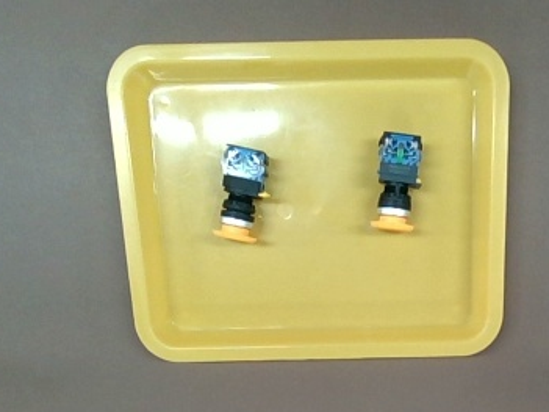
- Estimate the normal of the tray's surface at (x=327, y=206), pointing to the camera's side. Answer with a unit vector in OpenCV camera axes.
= (-0.16, -0.02, -0.99)
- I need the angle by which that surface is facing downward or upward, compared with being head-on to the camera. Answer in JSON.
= {"direction": "up", "degrees": 1}
